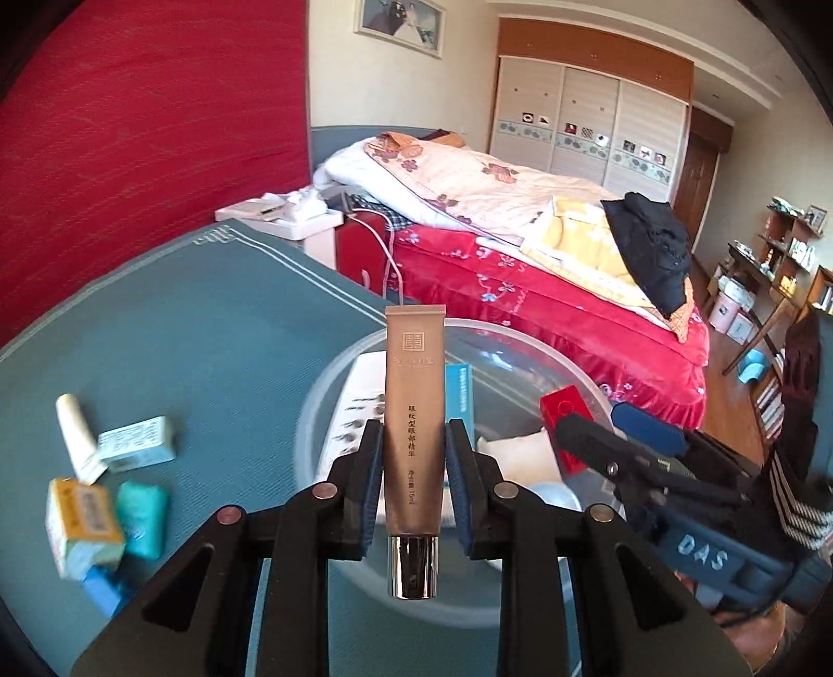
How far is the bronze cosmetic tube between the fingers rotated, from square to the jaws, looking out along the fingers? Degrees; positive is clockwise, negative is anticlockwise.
1

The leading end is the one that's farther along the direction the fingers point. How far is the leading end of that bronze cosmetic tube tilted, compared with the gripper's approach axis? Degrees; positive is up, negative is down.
56

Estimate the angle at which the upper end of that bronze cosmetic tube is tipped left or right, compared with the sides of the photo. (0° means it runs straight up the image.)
right by 1°

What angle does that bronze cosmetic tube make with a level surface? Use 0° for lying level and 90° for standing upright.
29°

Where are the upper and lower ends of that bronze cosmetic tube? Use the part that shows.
column 417, row 305 and column 413, row 599

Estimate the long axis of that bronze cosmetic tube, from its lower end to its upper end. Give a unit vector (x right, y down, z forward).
[0.01, -0.93, 0.36]

